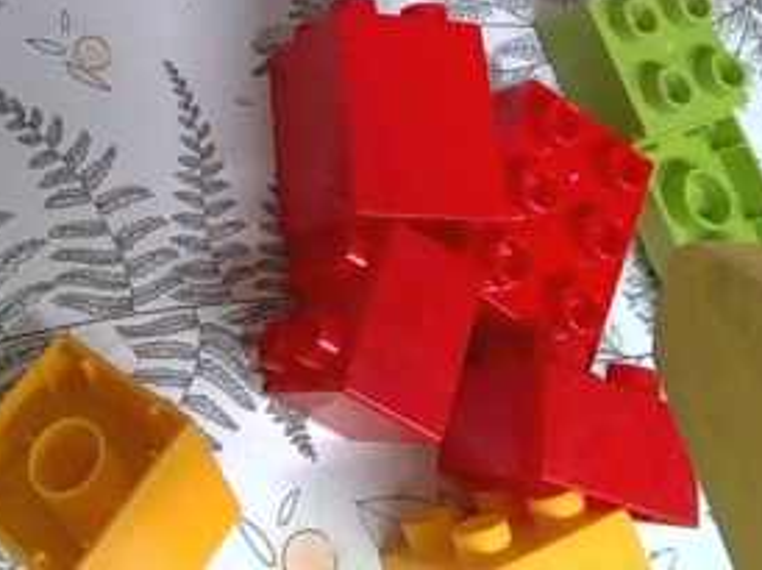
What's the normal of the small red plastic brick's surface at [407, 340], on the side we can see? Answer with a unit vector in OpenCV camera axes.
[0.48, -0.12, -0.87]
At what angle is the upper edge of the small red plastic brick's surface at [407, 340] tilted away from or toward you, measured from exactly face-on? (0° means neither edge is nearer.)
Away by 6 degrees.
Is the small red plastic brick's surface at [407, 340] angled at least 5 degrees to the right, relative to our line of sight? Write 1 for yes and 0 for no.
1
